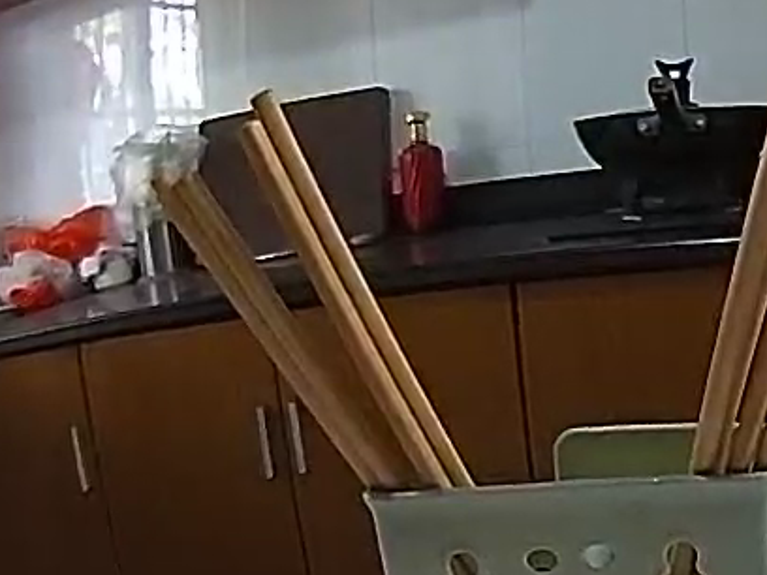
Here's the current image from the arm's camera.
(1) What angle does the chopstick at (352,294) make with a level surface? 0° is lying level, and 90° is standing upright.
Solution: 66 degrees
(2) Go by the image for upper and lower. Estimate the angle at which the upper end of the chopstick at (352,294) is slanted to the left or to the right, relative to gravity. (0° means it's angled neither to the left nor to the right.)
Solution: Left by 21 degrees
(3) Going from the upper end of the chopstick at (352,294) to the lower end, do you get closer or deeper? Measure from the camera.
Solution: Deeper
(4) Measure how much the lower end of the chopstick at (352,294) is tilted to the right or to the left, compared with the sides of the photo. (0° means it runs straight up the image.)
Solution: Right by 27 degrees
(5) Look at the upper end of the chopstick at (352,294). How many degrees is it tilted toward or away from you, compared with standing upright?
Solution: Toward by 12 degrees
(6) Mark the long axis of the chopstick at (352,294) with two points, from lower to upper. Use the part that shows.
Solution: (458,491) and (253,95)
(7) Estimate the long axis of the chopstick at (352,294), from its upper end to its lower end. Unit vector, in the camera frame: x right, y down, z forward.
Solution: x=0.45, y=0.85, z=0.28
